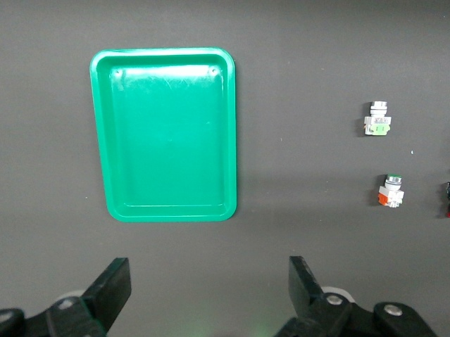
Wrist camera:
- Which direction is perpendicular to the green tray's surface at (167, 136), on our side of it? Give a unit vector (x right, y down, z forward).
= x=-0.03, y=0.23, z=-0.97
